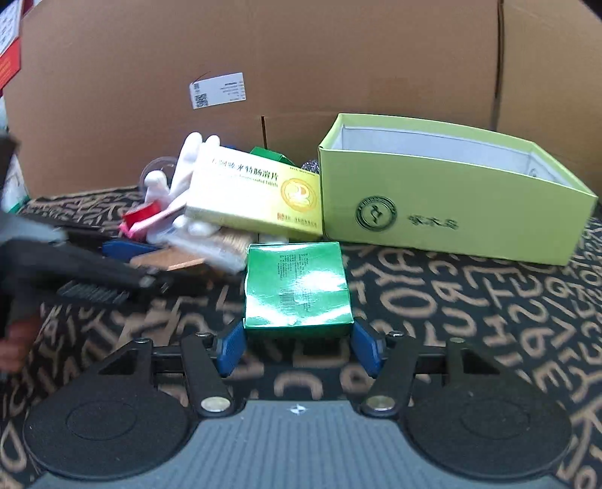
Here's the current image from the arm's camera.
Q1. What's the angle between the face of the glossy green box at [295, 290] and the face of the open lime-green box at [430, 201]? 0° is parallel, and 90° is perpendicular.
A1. 80°

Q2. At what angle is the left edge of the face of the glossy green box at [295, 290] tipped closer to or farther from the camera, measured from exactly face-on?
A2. Farther by 3°

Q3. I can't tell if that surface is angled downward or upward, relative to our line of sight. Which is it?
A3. Up

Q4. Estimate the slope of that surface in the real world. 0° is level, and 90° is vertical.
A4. 12°

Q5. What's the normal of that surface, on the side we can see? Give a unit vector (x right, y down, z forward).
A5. (-0.03, -0.66, -0.75)

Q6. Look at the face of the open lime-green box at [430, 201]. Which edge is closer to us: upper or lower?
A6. Upper

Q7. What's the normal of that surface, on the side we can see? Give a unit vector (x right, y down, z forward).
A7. (-0.24, 0.60, -0.76)

